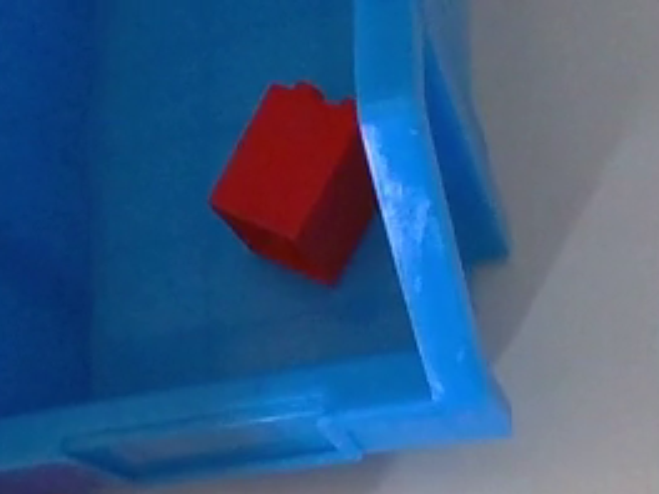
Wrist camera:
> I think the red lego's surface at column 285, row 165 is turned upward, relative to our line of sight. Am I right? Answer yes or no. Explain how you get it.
Normal (right, down, forward): x=-0.33, y=-0.41, z=-0.85
Result: Yes.
